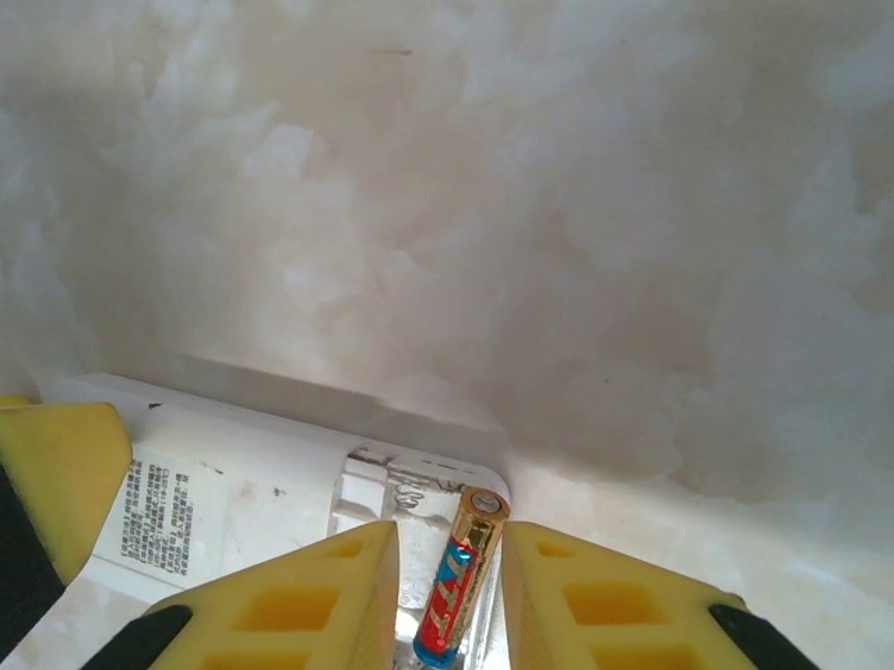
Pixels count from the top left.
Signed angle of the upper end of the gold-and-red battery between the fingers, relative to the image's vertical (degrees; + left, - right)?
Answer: -20
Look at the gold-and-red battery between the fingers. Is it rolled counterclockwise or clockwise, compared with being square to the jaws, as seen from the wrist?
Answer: Clockwise.
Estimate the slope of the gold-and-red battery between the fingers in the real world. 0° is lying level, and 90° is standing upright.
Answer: 3°.
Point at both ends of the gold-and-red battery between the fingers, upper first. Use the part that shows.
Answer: <491, 491> and <429, 665>
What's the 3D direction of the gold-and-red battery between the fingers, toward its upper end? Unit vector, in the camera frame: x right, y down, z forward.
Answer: [0.32, -0.95, -0.05]
